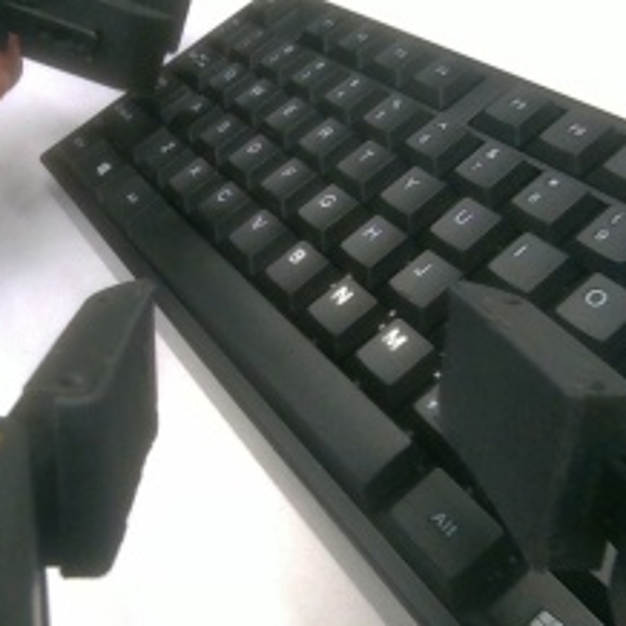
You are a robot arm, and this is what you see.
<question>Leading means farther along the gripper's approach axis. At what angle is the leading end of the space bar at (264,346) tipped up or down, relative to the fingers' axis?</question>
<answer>Up by 22°</answer>
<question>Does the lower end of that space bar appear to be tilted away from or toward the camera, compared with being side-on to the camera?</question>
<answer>Toward the camera</answer>
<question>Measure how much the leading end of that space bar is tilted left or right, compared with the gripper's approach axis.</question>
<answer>Left by 34°</answer>
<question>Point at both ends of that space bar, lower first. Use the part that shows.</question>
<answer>(396,487) and (138,211)</answer>
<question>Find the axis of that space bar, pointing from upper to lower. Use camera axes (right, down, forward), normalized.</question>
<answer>(0.61, 0.56, -0.56)</answer>
